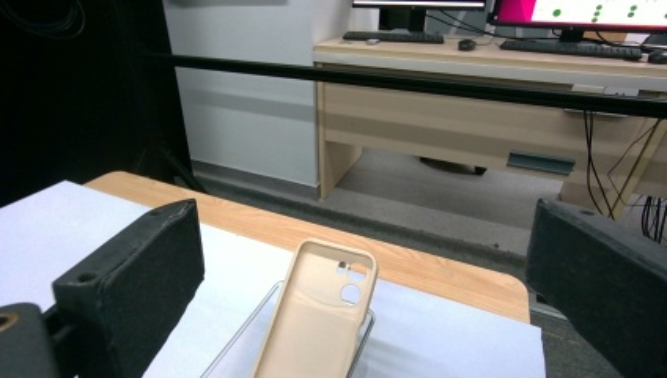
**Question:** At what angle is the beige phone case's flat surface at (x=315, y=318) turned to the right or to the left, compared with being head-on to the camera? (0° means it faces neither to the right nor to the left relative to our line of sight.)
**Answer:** 12° to the left

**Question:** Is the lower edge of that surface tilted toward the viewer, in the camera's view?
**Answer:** yes

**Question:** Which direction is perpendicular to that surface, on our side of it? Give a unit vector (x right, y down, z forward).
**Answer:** (-0.17, -0.48, -0.86)

